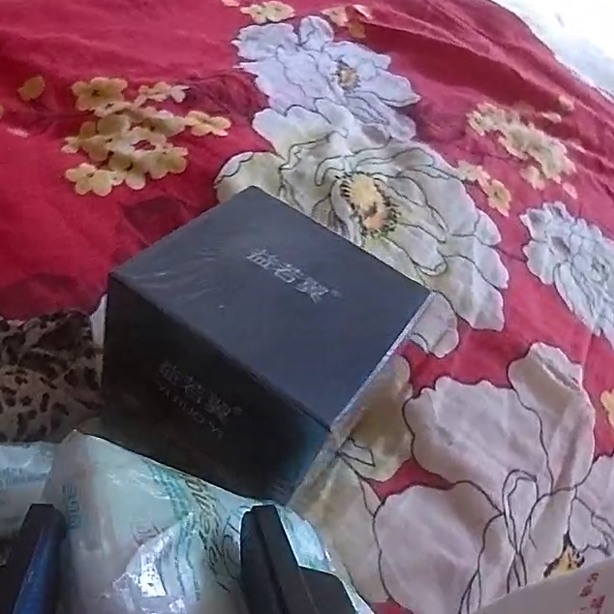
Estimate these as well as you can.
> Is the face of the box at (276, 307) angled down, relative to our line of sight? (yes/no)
no
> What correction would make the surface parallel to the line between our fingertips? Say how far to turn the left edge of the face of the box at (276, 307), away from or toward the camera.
turn it away from the camera by 6°
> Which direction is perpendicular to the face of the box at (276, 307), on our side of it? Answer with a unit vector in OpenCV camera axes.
[0.28, -0.70, -0.65]
